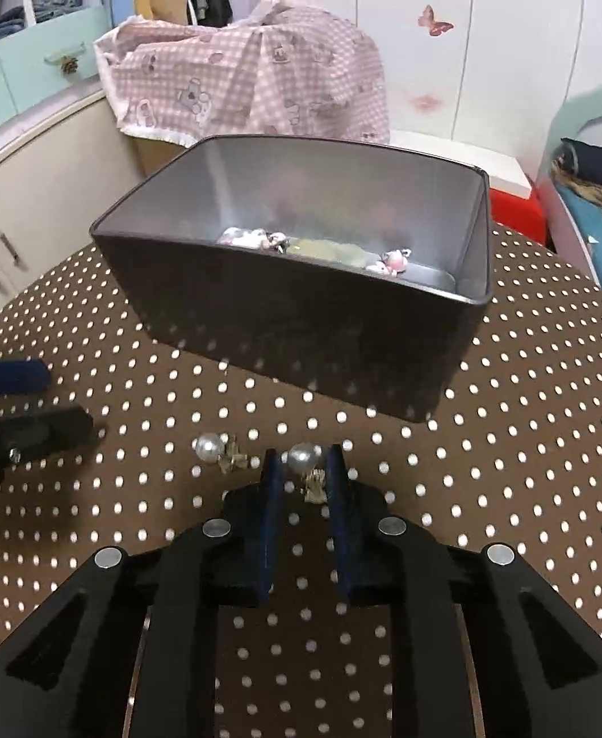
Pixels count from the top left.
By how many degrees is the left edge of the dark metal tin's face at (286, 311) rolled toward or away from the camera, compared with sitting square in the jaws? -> Away from the camera by 22°
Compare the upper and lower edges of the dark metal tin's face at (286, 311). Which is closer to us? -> The upper edge
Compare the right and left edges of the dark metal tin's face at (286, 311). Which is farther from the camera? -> The left edge
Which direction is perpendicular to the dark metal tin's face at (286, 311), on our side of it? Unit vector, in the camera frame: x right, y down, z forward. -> [-0.37, 0.78, -0.50]
